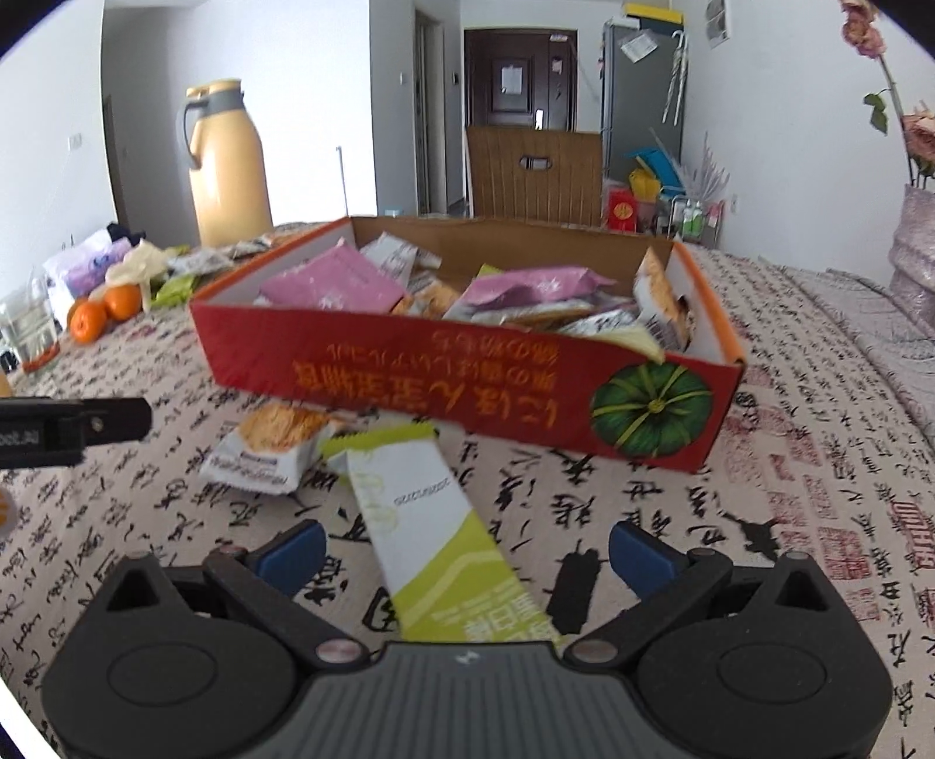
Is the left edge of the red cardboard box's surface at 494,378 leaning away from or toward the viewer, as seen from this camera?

away

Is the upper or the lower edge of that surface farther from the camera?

lower

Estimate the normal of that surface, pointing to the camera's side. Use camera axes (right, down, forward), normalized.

x=-0.28, y=0.58, z=-0.76

